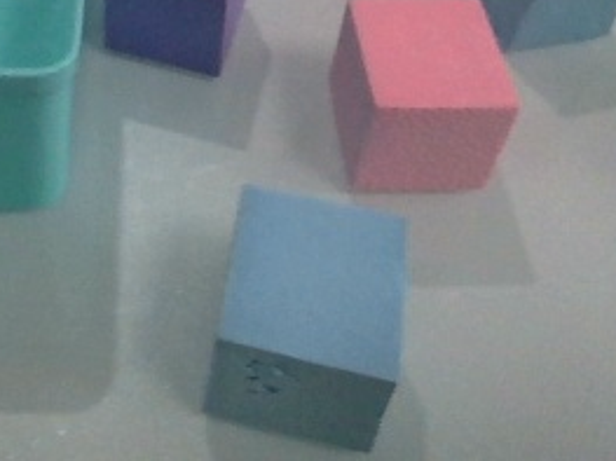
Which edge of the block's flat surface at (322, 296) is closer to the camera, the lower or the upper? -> the lower edge
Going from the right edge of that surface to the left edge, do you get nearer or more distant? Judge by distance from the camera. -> nearer
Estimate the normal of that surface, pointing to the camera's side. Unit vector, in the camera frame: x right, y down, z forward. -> x=0.14, y=-0.51, z=-0.85
